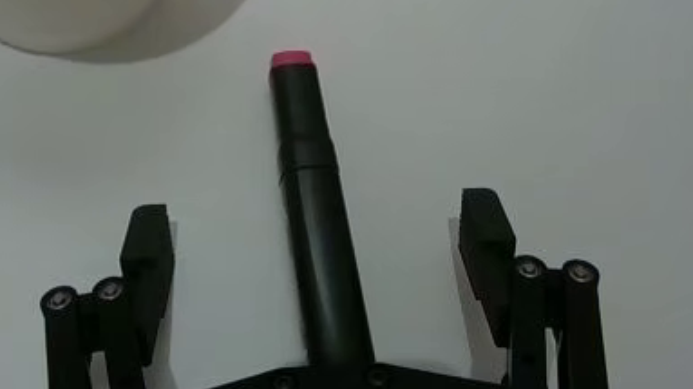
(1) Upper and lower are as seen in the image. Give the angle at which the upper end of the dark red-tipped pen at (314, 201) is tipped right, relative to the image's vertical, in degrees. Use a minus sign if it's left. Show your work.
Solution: Ends: upper (289, 50); lower (340, 369)
Result: -9
